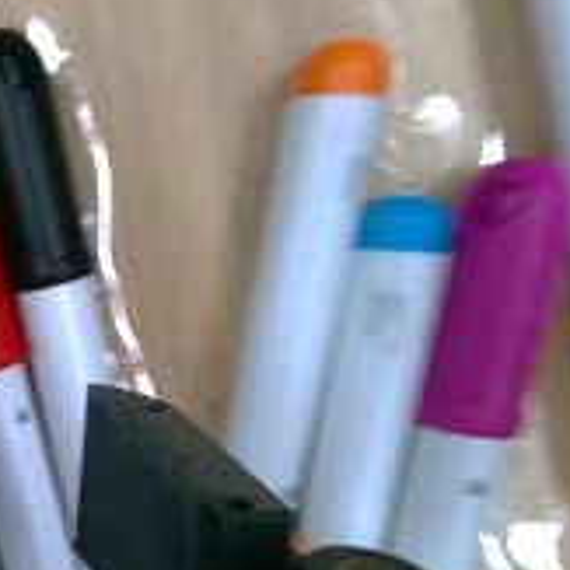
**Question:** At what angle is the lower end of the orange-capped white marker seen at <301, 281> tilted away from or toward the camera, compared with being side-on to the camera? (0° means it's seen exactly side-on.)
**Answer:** 4° away from the camera

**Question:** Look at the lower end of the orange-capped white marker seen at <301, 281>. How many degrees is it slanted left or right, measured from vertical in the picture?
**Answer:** 13° left

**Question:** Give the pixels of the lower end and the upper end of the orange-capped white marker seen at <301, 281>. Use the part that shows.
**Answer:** <253, 496> and <355, 39>

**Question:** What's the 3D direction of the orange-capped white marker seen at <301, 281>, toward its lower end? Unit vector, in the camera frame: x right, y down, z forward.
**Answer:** (-0.16, 0.98, 0.07)

